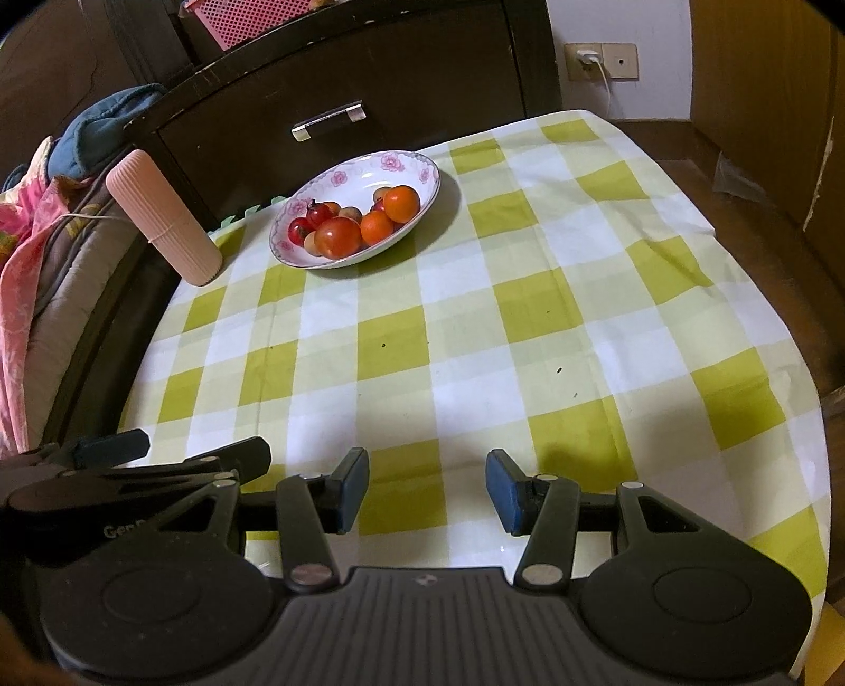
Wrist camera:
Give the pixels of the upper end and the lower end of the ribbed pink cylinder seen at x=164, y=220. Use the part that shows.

x=119, y=161 and x=212, y=278

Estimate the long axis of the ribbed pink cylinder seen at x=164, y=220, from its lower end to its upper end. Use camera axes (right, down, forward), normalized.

[-0.25, -0.56, -0.79]

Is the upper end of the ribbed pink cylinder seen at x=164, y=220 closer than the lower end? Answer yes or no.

yes

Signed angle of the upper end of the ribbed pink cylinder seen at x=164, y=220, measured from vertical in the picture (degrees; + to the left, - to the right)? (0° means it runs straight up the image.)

38

